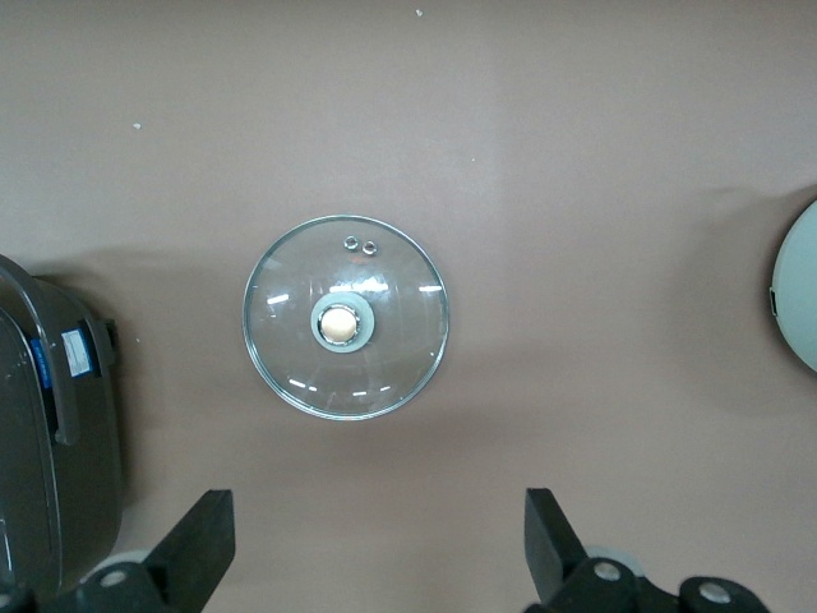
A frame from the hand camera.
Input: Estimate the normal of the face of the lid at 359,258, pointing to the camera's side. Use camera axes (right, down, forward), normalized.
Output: [-0.01, 0.10, -1.00]
